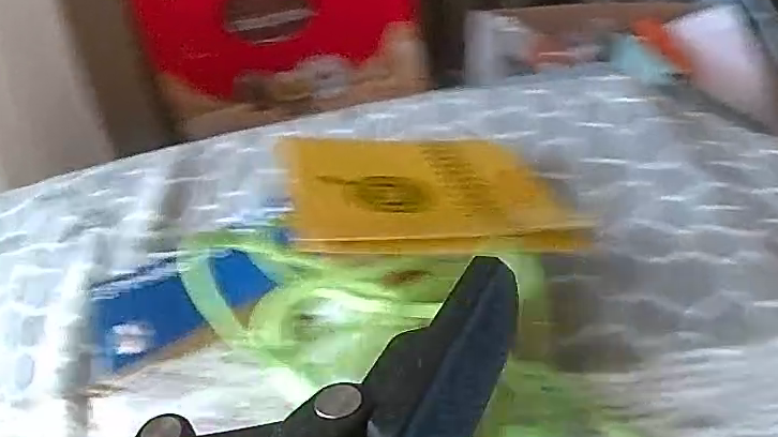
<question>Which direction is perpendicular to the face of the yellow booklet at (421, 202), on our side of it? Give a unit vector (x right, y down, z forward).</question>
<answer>x=0.04, y=-0.88, z=-0.47</answer>
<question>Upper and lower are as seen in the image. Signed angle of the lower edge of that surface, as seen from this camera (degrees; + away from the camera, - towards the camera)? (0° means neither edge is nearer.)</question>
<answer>-63</answer>
